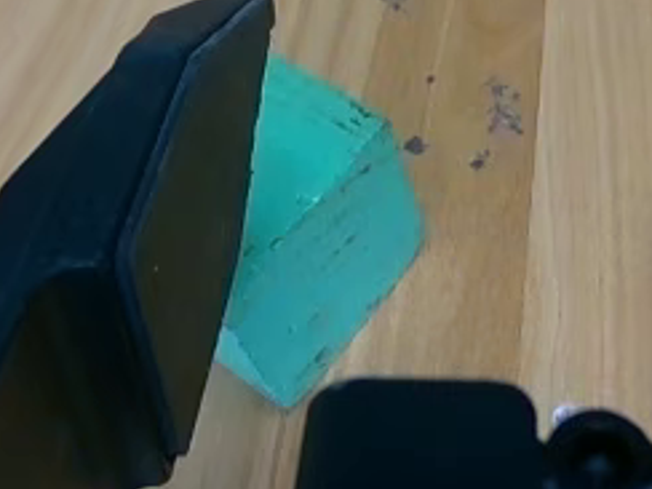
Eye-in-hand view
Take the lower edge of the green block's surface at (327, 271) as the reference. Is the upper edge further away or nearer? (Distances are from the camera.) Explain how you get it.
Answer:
Normal (right, down, forward): [0.73, 0.46, -0.50]
Result: nearer
